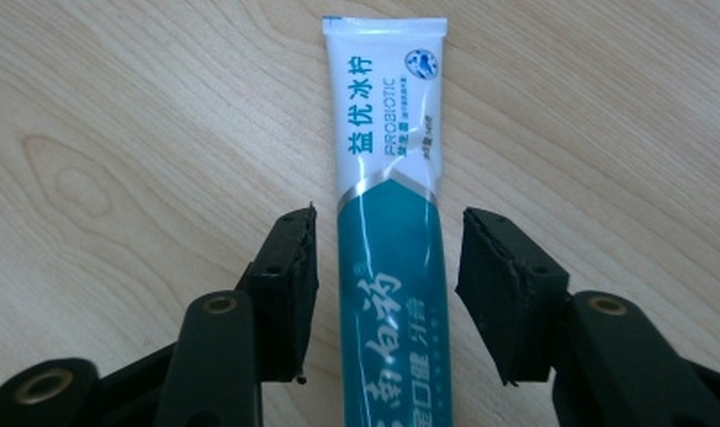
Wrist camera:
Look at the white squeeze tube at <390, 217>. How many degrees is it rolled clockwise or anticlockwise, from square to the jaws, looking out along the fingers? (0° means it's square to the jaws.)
2 degrees anticlockwise
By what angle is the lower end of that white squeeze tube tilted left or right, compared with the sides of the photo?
3 degrees right
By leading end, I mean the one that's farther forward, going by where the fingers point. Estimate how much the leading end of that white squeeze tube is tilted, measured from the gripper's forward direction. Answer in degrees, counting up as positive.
56
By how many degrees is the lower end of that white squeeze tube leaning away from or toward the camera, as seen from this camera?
20 degrees toward
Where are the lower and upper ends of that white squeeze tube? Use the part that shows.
<400, 425> and <380, 12>
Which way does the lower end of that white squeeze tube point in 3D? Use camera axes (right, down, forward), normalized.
[0.02, 0.96, -0.28]
